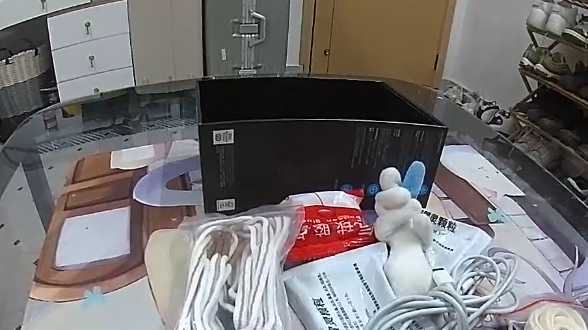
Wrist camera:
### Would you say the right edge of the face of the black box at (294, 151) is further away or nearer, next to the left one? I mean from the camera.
further away

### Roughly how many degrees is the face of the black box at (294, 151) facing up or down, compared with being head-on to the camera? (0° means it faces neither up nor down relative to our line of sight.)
down by 25°

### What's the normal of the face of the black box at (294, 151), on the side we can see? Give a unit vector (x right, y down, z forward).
x=0.26, y=0.44, z=-0.86

